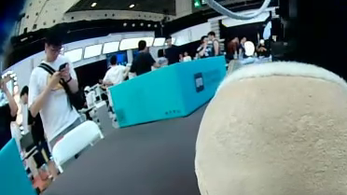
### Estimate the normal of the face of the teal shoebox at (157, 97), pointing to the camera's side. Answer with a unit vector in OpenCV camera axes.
[-0.53, 0.27, -0.81]

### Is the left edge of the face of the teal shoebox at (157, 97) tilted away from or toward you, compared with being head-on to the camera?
away

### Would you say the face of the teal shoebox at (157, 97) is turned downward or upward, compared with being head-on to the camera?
down

